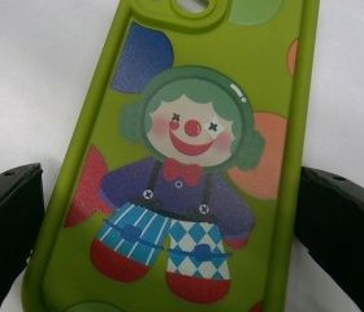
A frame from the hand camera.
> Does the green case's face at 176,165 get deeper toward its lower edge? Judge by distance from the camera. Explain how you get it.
Normal (right, down, forward): x=0.13, y=-0.28, z=-0.95
Result: No
